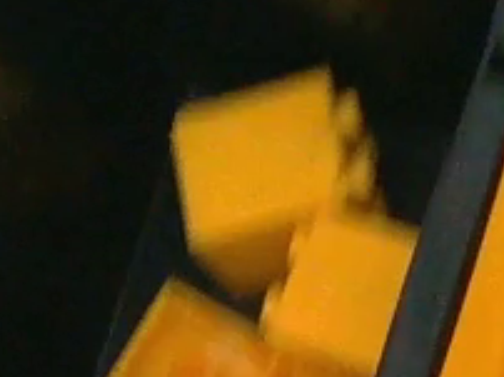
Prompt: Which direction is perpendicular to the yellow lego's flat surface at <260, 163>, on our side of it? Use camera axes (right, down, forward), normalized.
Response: [-0.33, -0.46, -0.83]

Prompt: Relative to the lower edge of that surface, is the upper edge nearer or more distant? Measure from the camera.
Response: more distant

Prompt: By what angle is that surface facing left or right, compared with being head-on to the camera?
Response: 21 degrees left

